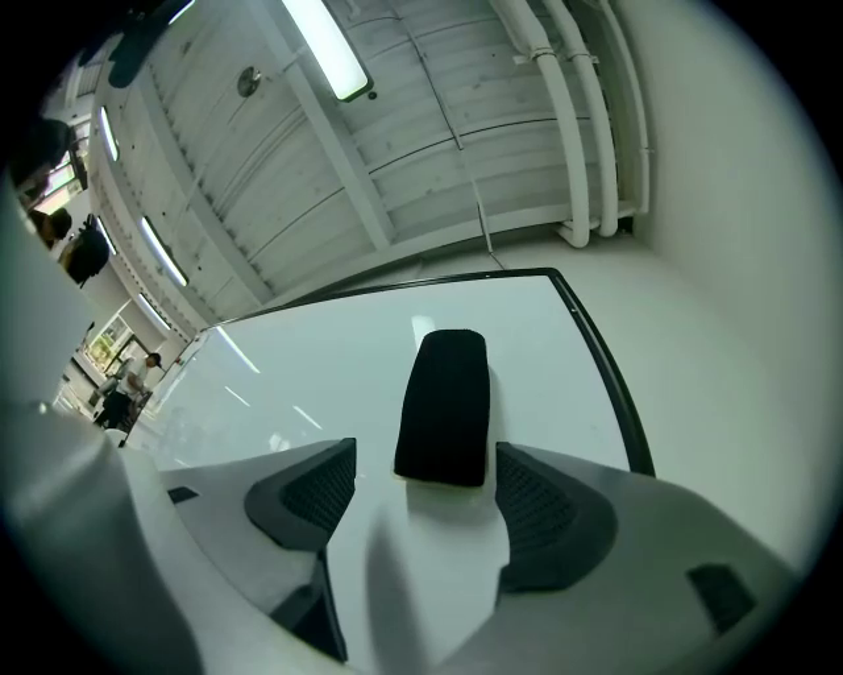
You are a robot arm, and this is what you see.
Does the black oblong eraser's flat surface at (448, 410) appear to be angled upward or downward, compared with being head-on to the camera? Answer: up
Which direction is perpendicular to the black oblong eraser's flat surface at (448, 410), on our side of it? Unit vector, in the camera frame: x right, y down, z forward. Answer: (-0.19, -0.68, -0.70)
